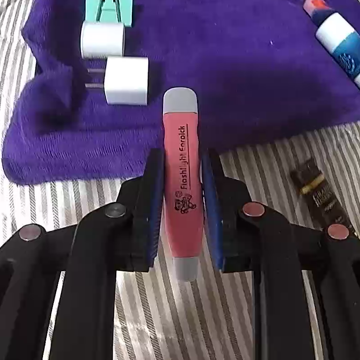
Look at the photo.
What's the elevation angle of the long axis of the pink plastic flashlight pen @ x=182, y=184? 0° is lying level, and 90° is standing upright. 8 deg
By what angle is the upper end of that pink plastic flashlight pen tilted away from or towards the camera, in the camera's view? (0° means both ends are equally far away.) away by 4 deg
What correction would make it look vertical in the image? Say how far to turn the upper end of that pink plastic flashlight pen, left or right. turn it right by 2 deg
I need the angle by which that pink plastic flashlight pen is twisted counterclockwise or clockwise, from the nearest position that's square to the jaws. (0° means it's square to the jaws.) counterclockwise by 2 deg
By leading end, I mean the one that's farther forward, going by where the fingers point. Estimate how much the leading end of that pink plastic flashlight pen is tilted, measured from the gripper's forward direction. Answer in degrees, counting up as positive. 51
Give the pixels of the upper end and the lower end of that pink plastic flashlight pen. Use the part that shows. x=180, y=87 and x=185, y=280
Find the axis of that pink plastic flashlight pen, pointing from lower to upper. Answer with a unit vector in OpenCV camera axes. x=-0.03, y=-1.00, z=0.08
